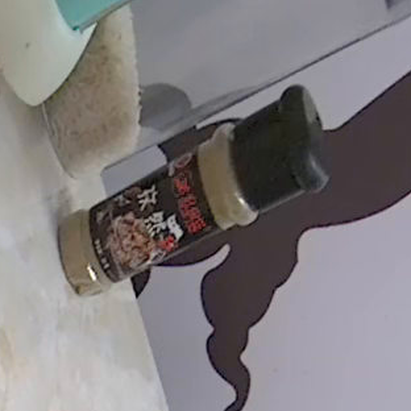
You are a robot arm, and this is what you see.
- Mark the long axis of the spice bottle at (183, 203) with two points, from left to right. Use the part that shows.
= (64, 270) and (321, 126)
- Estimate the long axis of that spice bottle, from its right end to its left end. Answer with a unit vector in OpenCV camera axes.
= (-0.89, 0.39, 0.22)
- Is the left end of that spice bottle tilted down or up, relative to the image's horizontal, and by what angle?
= down by 29°
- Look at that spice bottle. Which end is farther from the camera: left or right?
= the left end
